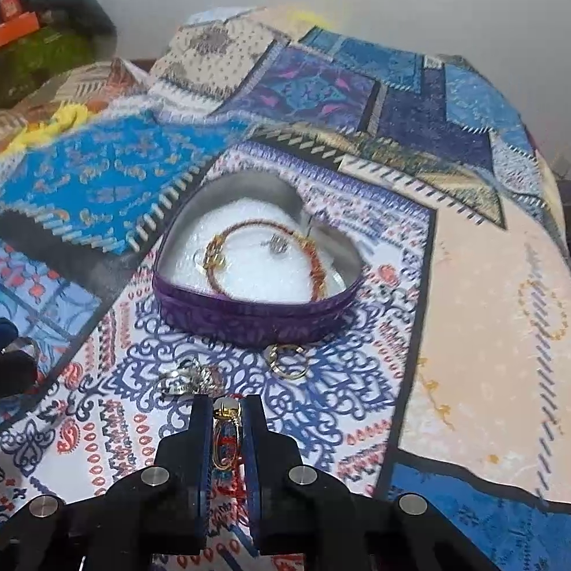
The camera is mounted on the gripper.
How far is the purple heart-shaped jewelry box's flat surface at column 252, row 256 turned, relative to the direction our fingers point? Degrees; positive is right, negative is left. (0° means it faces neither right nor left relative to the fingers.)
4

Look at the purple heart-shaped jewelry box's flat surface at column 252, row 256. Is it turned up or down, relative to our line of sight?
up

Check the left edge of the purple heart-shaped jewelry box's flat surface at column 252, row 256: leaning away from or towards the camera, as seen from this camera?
towards the camera

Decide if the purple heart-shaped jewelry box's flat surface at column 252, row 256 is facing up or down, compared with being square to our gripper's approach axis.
up

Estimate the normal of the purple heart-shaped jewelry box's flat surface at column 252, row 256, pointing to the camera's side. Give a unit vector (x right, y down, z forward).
[0.21, -0.58, -0.79]

